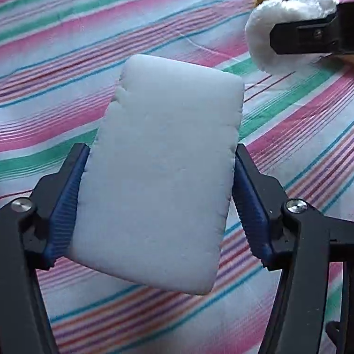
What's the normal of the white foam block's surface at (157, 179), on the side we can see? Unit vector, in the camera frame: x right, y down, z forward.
(0.04, -0.27, -0.96)
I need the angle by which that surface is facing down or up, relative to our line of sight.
up by 15 degrees
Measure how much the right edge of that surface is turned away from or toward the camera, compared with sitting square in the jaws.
toward the camera by 2 degrees
